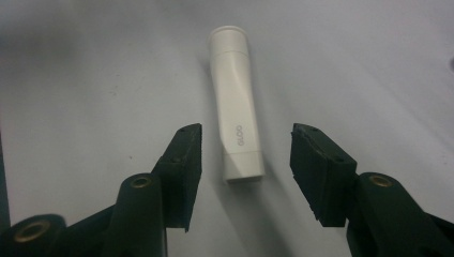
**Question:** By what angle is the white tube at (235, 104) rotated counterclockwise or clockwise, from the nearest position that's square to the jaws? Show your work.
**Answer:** Ends: upper (227, 26); lower (242, 178)
Axis, lower to upper (right, down, forward): [-0.07, -0.93, 0.37]
Fingers: [-0.01, -0.30, 0.96]
Result: 6 deg counterclockwise

